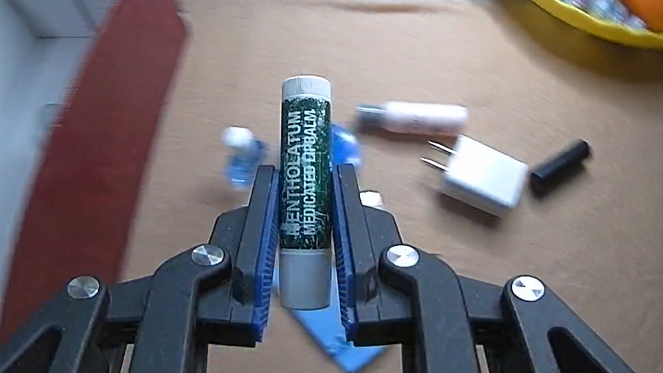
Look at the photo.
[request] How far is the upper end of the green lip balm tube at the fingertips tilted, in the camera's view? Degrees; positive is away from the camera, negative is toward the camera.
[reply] 6
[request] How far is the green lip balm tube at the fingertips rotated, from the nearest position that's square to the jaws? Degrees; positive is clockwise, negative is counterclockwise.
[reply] 1
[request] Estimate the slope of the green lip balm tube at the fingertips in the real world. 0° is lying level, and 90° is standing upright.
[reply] 12°
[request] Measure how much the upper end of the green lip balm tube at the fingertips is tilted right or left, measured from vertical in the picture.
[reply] 1° right
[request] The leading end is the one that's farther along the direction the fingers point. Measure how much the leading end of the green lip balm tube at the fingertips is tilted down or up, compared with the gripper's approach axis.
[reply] 52° up
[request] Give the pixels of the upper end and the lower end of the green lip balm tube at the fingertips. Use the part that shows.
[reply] x=306, y=76 and x=304, y=309
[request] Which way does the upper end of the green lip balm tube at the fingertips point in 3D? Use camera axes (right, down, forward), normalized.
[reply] x=-0.01, y=-0.99, z=0.12
